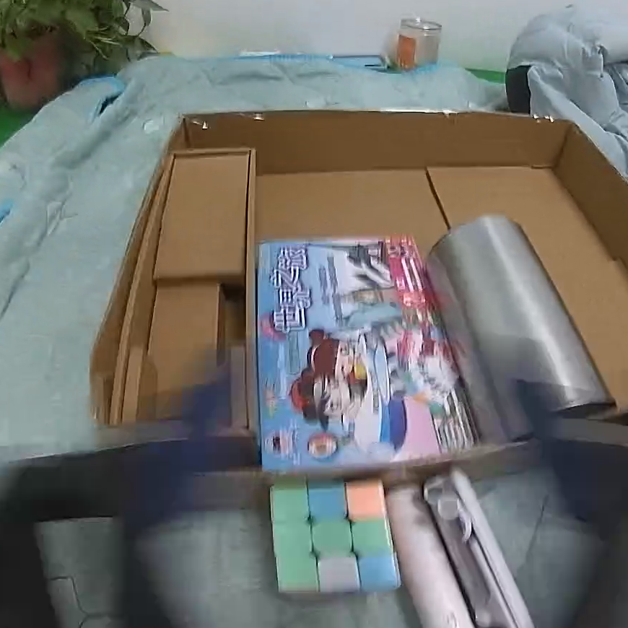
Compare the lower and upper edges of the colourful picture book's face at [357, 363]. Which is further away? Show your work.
Normal (right, down, forward): (0.03, -0.61, -0.79)
Result: the upper edge
